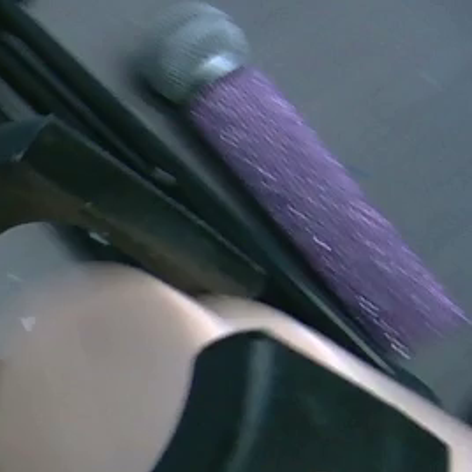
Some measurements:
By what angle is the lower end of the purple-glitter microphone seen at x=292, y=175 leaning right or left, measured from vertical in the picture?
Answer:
Right by 40 degrees
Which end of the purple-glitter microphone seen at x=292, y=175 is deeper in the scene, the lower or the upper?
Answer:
Upper
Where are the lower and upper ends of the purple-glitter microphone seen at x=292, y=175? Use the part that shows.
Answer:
x=431, y=343 and x=163, y=19
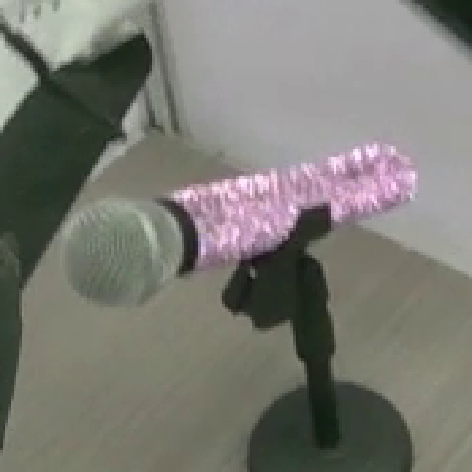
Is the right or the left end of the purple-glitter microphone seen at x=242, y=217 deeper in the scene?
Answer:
Right
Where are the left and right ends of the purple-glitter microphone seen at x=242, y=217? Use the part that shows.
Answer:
x=68, y=271 and x=413, y=164
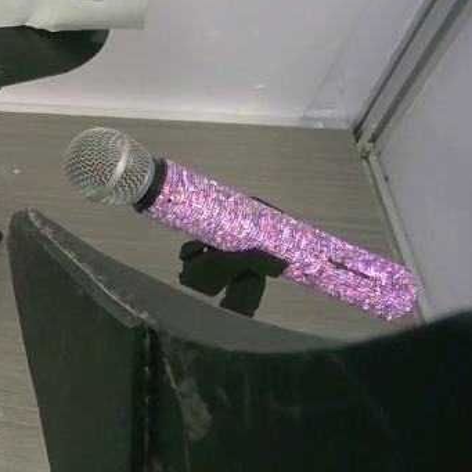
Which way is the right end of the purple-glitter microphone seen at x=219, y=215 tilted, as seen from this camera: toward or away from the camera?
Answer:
Away
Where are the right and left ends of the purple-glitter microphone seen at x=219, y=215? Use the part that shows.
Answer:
x=416, y=298 and x=67, y=151
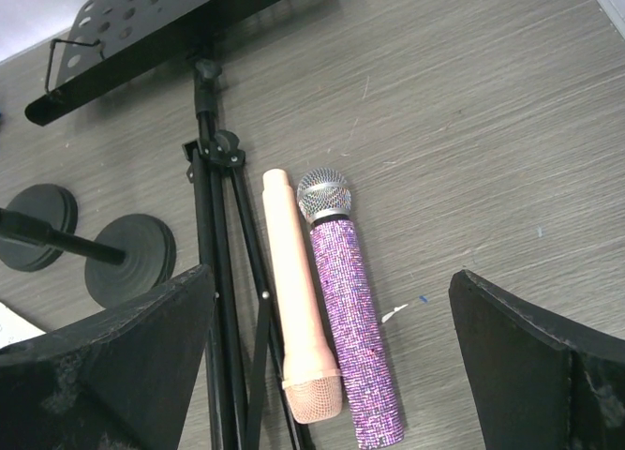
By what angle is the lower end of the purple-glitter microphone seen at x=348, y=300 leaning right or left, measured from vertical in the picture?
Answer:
Right by 12 degrees
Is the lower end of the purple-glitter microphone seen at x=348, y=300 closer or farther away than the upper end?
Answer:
Closer
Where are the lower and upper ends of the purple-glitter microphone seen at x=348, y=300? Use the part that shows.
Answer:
x=380, y=447 and x=320, y=168
